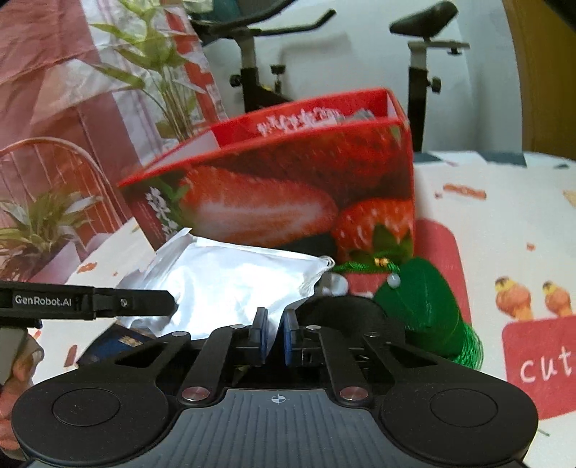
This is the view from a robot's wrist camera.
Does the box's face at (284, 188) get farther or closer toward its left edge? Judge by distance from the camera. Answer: Farther
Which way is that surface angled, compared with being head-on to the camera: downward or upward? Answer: Down
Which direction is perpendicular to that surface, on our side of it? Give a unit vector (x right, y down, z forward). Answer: [-0.30, 0.59, -0.75]
